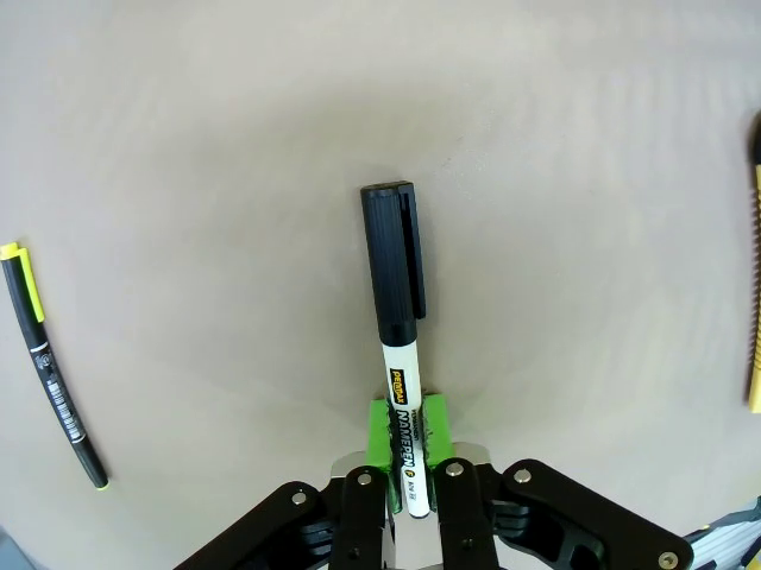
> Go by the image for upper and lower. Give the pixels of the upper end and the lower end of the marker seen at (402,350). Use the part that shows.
(389,182) and (413,517)
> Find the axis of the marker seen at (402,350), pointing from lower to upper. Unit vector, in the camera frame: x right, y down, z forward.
[-0.09, -0.96, -0.28]
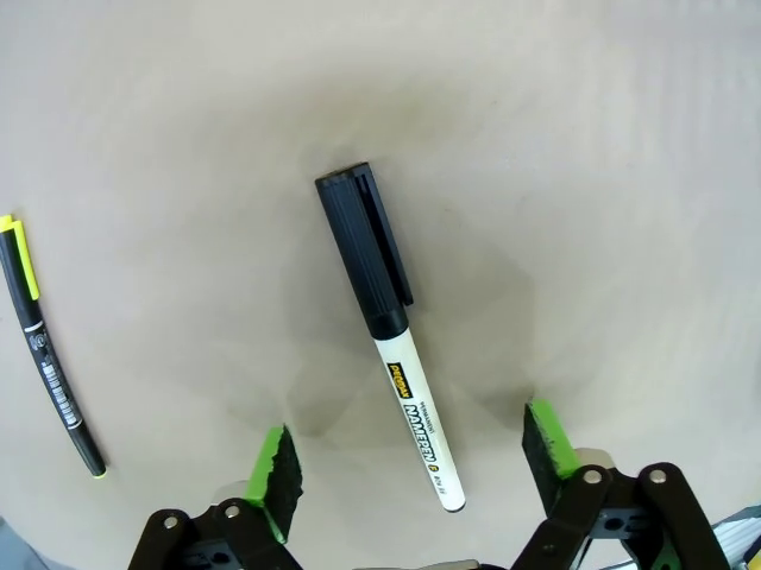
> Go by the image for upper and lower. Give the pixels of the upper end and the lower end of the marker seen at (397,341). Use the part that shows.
(340,170) and (454,512)
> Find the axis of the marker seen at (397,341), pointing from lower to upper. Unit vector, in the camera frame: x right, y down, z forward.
[-0.29, -0.88, -0.36]
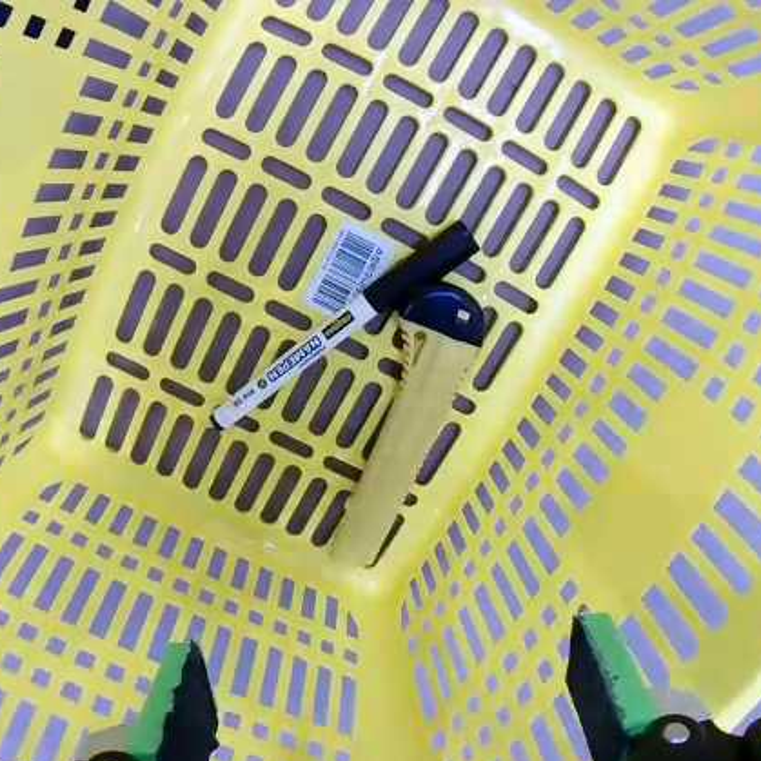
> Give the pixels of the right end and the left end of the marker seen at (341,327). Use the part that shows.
(470,232) and (214,424)
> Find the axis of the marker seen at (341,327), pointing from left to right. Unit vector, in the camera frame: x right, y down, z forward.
[0.80, -0.57, -0.18]
